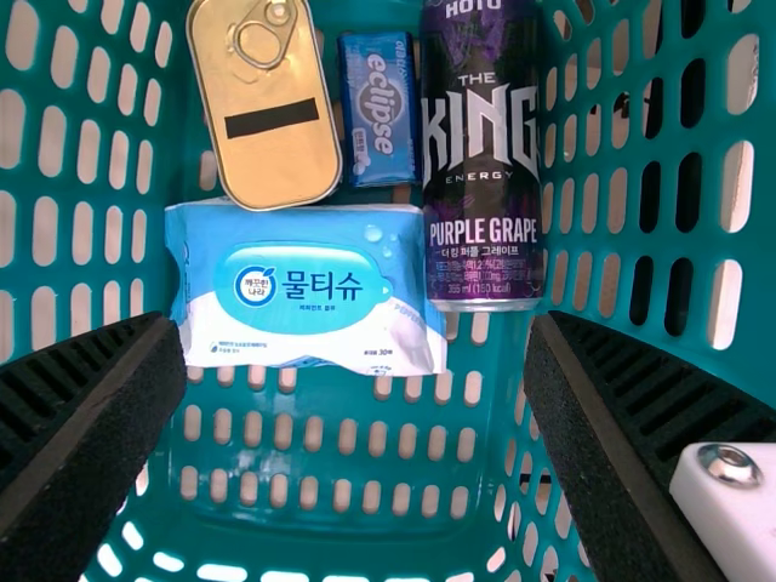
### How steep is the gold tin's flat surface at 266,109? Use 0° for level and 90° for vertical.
1 degree

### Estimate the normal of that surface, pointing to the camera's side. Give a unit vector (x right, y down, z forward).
[0.05, 0.09, -0.99]

